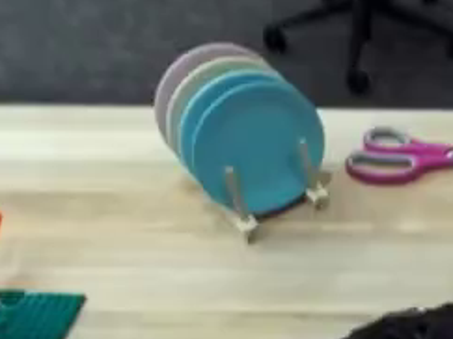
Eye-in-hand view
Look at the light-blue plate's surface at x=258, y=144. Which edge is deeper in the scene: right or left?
the right edge
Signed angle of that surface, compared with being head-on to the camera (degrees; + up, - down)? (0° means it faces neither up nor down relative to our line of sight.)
-21
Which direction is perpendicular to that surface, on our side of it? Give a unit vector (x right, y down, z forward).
[0.36, 0.36, -0.86]
